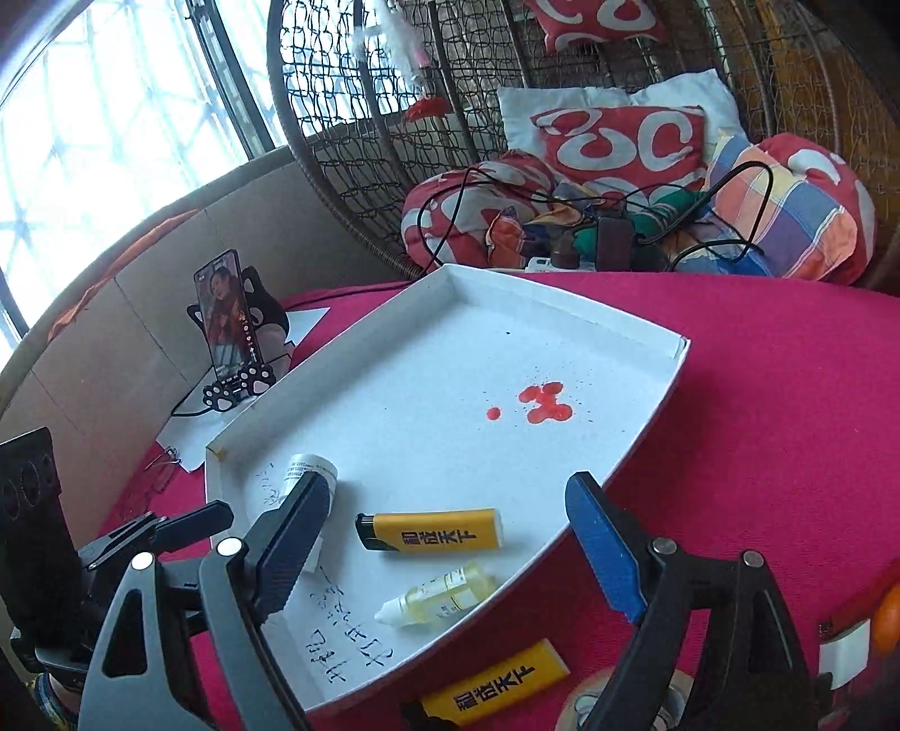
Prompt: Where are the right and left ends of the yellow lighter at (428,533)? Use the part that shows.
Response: (501,529) and (355,533)

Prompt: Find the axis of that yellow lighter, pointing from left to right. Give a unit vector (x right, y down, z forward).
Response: (0.96, -0.17, -0.23)

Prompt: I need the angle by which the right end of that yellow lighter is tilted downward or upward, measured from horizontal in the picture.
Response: 2 degrees upward.

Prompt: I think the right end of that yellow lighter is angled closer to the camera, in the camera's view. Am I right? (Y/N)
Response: Y

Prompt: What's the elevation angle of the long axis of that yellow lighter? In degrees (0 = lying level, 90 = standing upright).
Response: 2 degrees.

